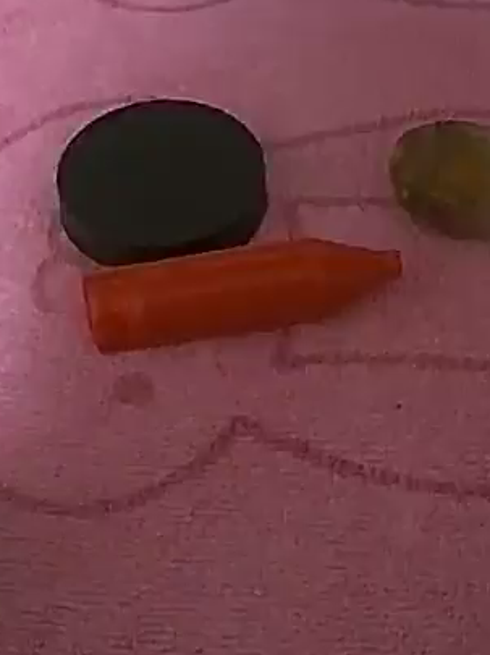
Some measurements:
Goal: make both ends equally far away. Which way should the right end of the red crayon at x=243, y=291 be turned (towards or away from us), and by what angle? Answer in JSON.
{"turn": "towards", "degrees": 8}
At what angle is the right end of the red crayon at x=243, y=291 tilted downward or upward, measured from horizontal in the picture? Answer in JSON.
{"direction": "up", "degrees": 10}
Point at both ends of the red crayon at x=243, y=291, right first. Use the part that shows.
x=402, y=263 and x=84, y=318
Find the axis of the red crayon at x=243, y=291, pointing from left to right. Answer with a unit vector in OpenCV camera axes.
x=0.98, y=-0.18, z=0.13
